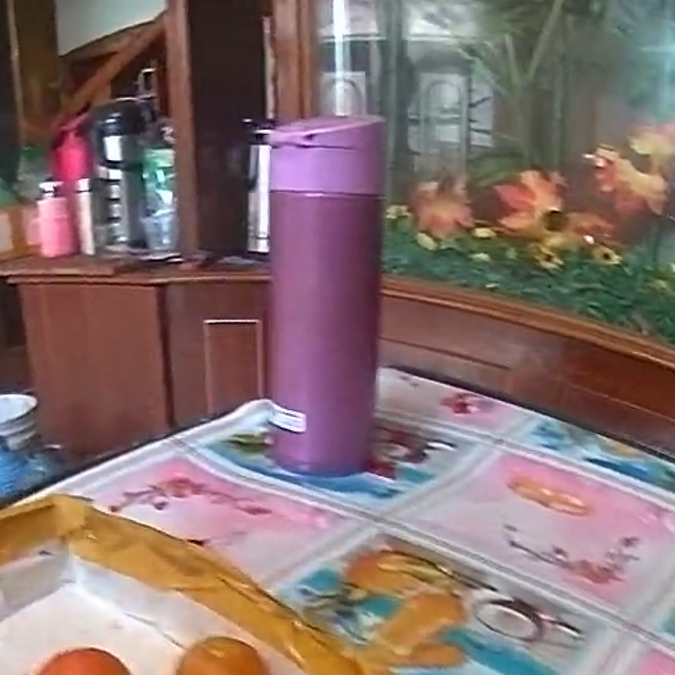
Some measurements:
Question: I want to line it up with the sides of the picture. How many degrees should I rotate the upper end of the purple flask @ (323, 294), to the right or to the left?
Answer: turn it to the right by 2 degrees

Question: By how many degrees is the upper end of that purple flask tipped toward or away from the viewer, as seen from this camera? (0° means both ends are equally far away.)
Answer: toward the viewer by 7 degrees

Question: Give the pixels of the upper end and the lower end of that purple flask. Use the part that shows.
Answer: (315, 116) and (325, 477)

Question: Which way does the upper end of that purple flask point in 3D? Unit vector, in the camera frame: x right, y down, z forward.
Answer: (0.01, -0.99, -0.17)

